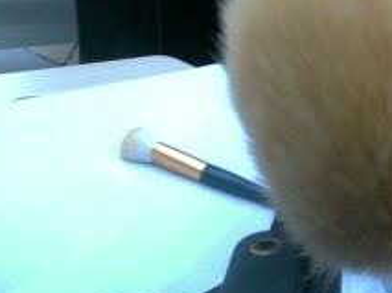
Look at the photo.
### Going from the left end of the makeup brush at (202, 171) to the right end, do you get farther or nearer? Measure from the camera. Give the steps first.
Ends: right (272, 199); left (123, 139)
Axis, left to right (right, down, forward): x=0.87, y=0.38, z=-0.32
Result: nearer

